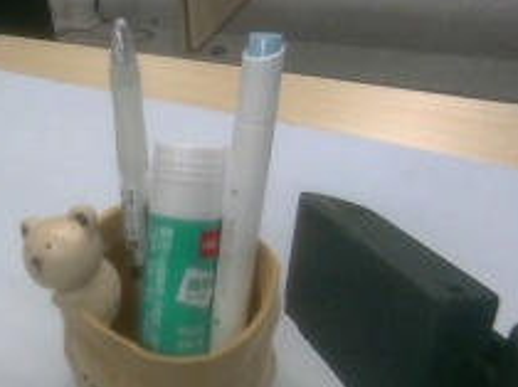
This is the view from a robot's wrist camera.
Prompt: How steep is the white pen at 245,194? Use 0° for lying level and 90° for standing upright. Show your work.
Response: Ends: upper 265,32; lower 223,353
Axis, lower to upper (right, down, forward): (0.13, -0.98, -0.17)
Up: (0.02, -0.75, -0.66)
Result: 58 degrees.

